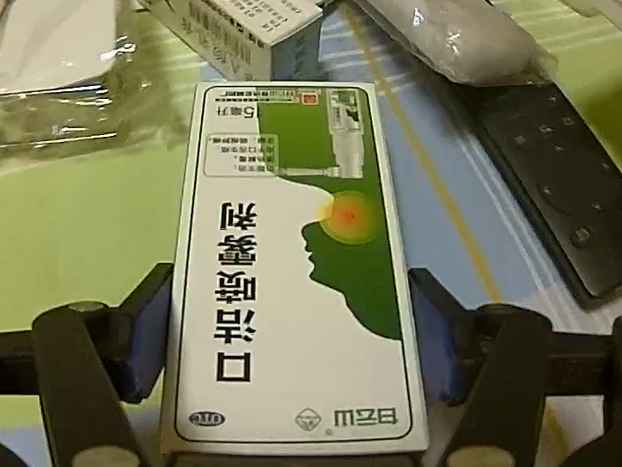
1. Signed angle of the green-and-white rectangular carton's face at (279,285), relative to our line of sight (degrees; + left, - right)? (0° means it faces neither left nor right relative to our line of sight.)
0
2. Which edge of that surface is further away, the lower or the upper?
Upper.
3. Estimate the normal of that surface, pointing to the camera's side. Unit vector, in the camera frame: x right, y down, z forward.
x=0.04, y=-0.58, z=-0.82
